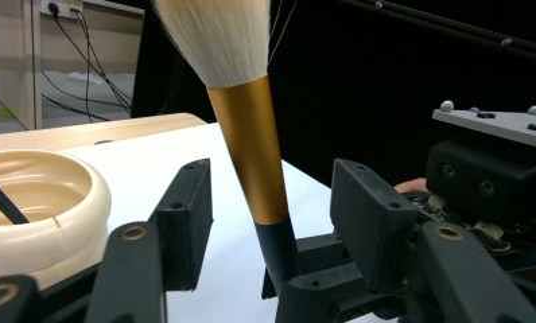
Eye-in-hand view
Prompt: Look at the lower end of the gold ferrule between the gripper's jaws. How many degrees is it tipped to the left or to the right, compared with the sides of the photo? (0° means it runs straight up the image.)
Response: 13° right.

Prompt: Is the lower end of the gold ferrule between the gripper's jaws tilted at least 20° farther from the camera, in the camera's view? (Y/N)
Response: Y

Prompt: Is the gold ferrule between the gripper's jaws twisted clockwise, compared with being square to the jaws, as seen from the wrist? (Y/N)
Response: N

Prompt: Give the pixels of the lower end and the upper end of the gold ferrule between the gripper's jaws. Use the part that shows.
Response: <272, 224> and <239, 81>

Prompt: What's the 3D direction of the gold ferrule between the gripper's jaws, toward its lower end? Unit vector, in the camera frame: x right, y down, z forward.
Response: (0.18, 0.85, 0.50)

